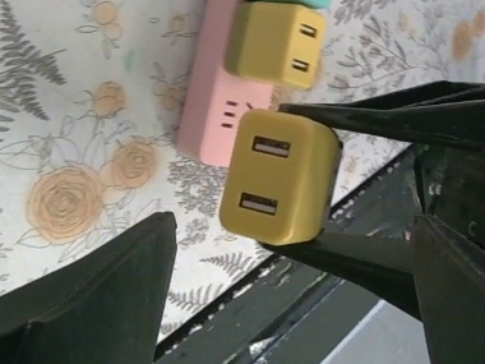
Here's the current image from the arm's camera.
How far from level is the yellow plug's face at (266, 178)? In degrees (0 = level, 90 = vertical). 60°
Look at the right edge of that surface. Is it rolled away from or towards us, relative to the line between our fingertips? Towards us
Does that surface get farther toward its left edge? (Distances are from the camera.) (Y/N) Y
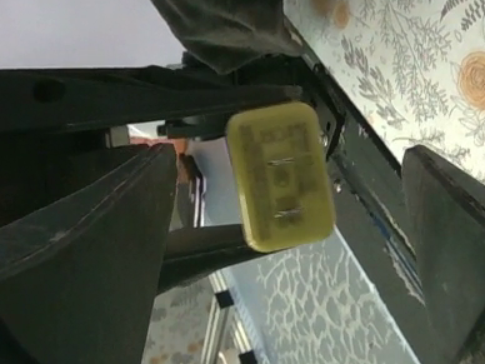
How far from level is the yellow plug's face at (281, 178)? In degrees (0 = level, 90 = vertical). 67°
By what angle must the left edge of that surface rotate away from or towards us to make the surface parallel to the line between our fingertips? Turn it away from us by 5°
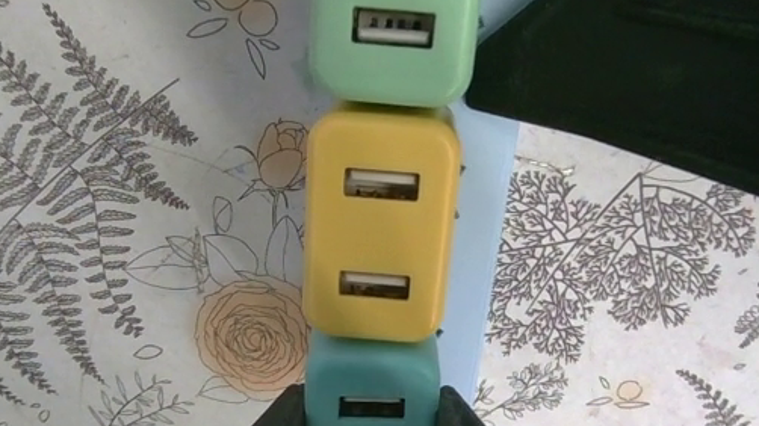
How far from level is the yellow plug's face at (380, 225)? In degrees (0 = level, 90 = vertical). 2°
